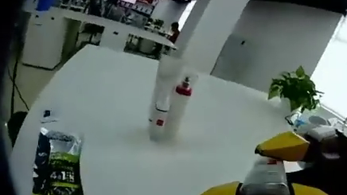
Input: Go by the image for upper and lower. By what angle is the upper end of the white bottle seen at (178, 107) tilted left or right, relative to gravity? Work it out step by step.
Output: Ends: upper (188, 76); lower (169, 138)
Axis, lower to upper (right, down, forward): (0.30, -0.91, -0.29)
Up: (0.29, -0.89, -0.36)
Result: 0 degrees.
